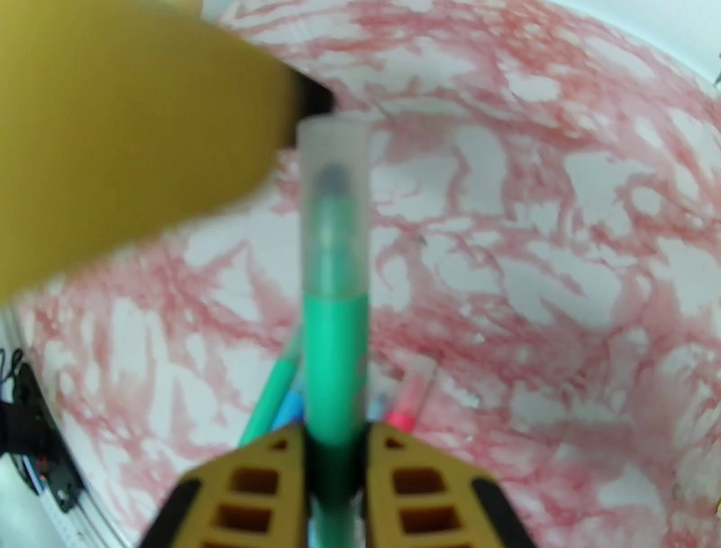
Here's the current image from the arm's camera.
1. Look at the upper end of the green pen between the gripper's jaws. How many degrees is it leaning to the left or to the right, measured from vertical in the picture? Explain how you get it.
Ends: upper (335, 115); lower (334, 547)
Result: 0°.
